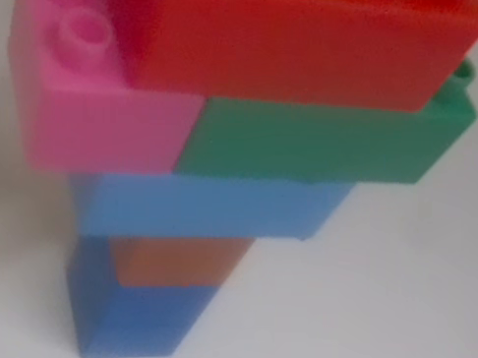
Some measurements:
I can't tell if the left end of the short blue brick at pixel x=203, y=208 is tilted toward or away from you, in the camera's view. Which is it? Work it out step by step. Ends: left x=69, y=204; right x=348, y=212
Axis, right to left (right, down, forward): x=-0.87, y=-0.07, z=-0.49
Result: Toward me.
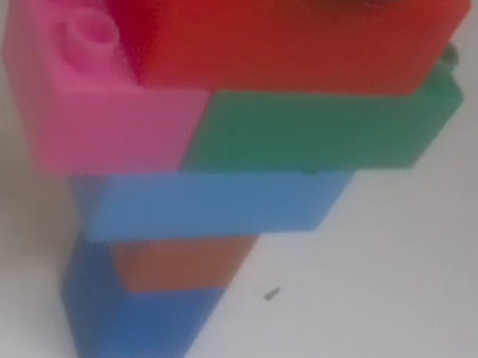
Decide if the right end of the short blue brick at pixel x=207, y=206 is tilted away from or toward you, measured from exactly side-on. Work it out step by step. Ends: right x=350, y=203; left x=71, y=208
Axis, left to right (right, down, forward): x=0.82, y=0.02, z=0.57
Result: Away from me.
